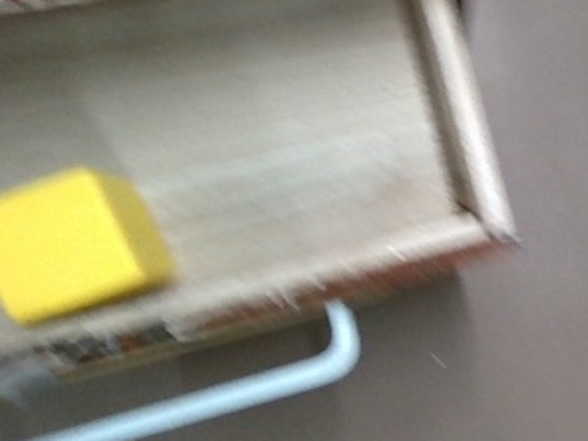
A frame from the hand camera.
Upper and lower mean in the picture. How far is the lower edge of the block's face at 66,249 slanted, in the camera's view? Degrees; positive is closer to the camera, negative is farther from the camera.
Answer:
1
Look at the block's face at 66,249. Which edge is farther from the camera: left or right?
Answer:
left
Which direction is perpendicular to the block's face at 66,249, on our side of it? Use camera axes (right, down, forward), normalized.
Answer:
[-0.17, -0.05, -0.98]
